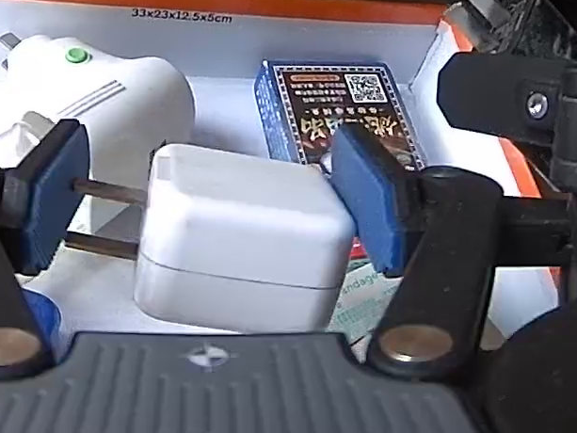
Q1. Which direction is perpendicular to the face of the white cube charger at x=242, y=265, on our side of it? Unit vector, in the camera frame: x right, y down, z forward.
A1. [0.04, 0.42, -0.91]

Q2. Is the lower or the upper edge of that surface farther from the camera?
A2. Lower.

